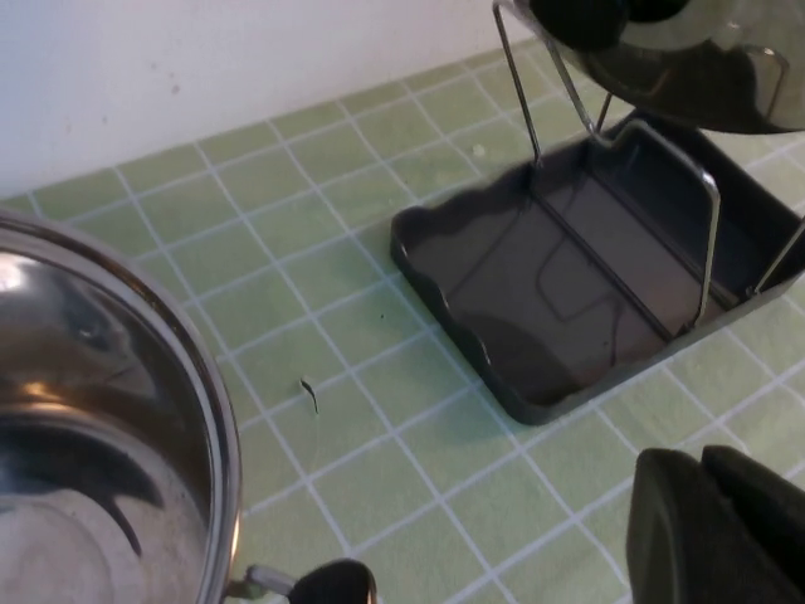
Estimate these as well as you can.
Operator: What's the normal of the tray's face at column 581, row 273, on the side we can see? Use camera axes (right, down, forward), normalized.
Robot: (0.09, -0.59, -0.80)
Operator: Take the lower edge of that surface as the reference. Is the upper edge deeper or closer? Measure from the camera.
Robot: deeper
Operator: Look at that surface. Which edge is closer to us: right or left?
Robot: the left edge
